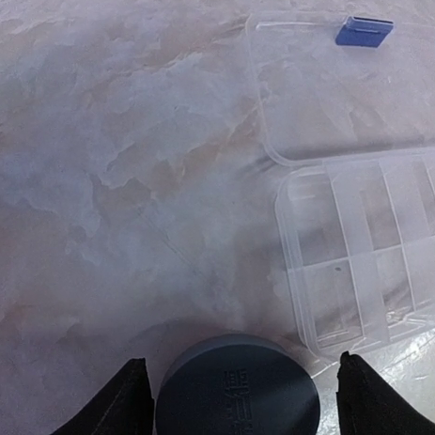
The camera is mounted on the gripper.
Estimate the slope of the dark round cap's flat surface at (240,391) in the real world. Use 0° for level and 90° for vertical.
2°
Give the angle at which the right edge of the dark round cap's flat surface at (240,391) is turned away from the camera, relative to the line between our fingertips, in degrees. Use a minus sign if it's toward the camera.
8
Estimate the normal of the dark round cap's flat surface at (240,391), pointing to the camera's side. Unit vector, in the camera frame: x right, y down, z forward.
x=0.06, y=-0.18, z=-0.98
